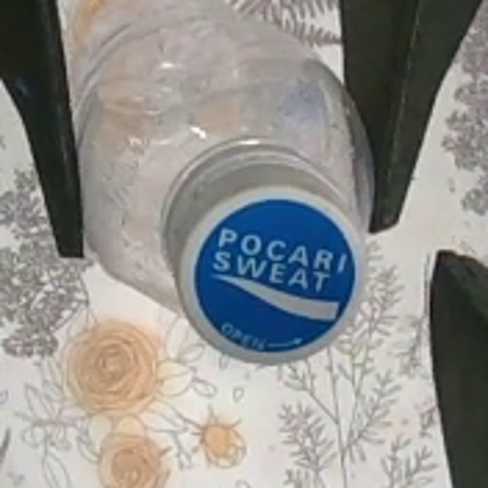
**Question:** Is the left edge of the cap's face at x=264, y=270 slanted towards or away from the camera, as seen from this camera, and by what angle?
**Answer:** towards by 6 degrees

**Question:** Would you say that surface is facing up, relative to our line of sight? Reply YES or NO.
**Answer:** NO

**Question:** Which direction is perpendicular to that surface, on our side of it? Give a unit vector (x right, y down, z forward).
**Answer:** (0.08, 0.27, -0.96)

